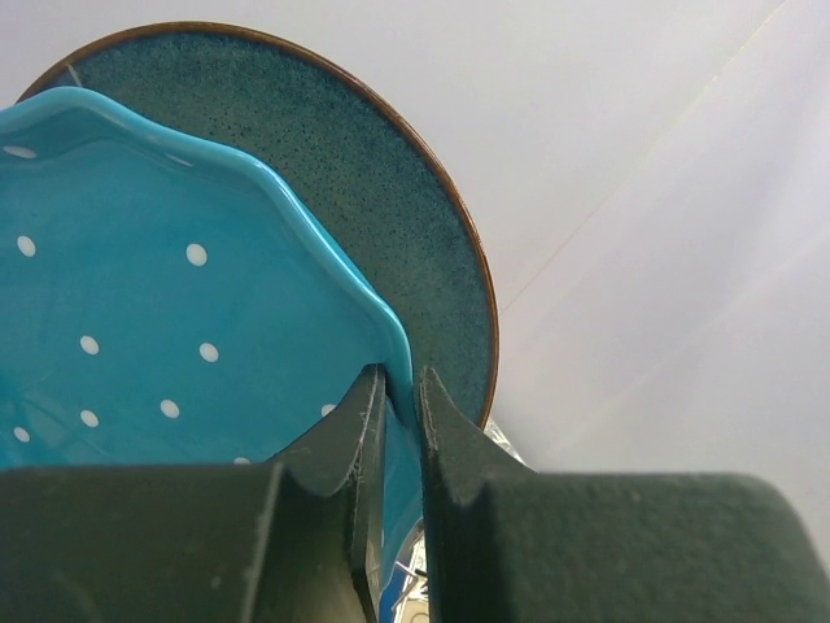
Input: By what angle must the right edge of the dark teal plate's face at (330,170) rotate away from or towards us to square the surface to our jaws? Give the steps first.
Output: Normal (right, down, forward): (-0.17, 0.32, -0.93)
Line between the fingertips: (1.00, 0.00, 0.02)
Result: Turn it 11° away from us
